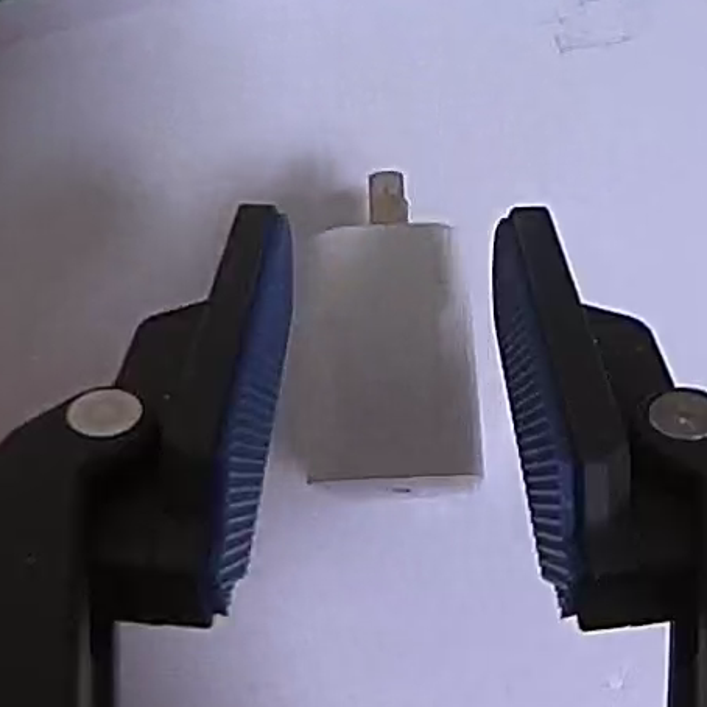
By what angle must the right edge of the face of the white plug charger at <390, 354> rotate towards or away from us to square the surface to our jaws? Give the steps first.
Normal (right, down, forward): (-0.14, -0.10, -0.98)
Line between the fingertips: (1.00, 0.01, -0.02)
Result: turn it away from us by 7 deg

